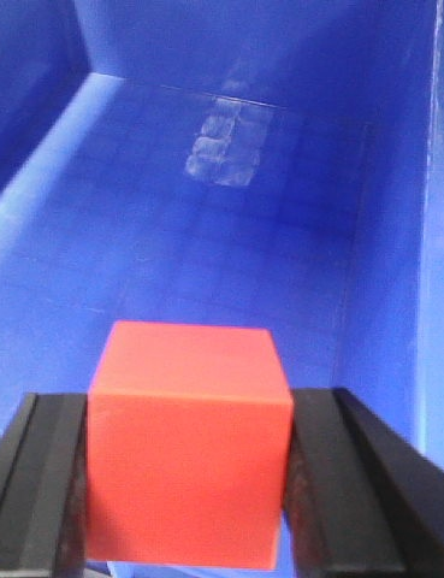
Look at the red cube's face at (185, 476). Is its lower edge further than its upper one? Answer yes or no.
Yes.
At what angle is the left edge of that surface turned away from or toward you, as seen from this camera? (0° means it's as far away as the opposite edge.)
1° toward.
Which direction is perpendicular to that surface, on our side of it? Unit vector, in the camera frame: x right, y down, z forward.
x=0.08, y=0.39, z=-0.92
